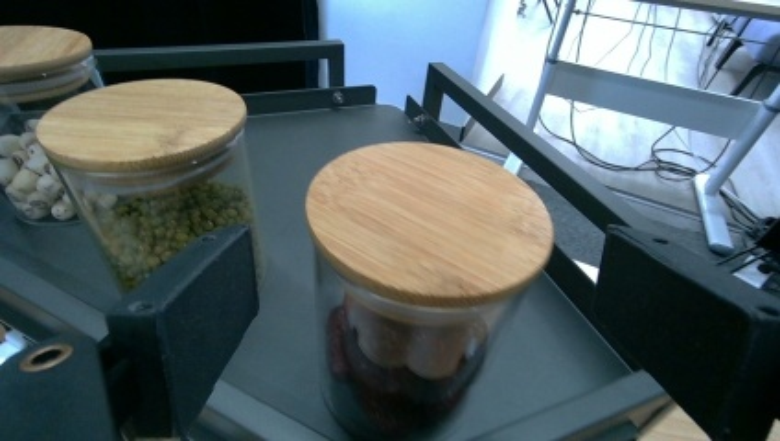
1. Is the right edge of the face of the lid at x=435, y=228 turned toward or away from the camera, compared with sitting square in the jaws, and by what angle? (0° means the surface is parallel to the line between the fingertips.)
away from the camera by 4 degrees
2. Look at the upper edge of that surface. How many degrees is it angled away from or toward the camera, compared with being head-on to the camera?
away from the camera by 50 degrees
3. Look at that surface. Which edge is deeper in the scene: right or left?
the right edge
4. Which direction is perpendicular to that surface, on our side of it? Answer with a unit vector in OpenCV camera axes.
(0.08, -0.77, -0.63)
